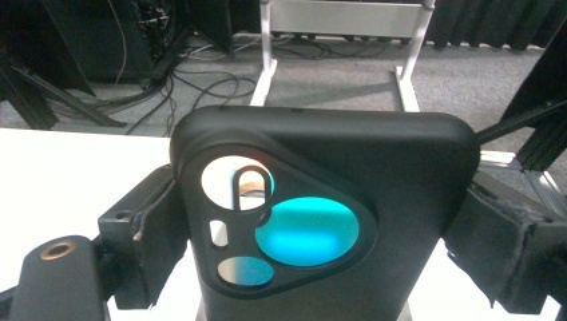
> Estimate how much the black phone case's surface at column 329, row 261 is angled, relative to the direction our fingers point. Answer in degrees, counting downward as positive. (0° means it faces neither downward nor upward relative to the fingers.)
9
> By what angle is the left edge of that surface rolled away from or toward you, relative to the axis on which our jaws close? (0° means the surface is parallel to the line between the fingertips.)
Away by 2°
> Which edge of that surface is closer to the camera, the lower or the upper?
Upper
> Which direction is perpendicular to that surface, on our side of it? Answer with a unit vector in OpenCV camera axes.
x=-0.03, y=0.45, z=-0.89
